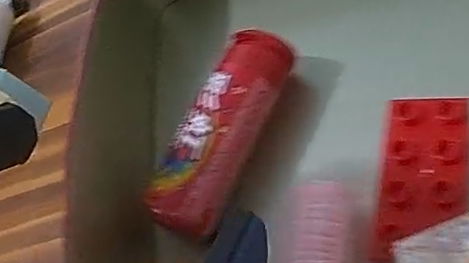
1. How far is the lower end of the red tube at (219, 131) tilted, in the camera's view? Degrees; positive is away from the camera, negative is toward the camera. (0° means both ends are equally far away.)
-16
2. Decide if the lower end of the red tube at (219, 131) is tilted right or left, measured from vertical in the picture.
left
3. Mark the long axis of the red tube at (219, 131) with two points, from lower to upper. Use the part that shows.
(170, 230) and (271, 34)
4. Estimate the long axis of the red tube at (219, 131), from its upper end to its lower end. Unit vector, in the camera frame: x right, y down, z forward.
[-0.44, 0.85, -0.28]
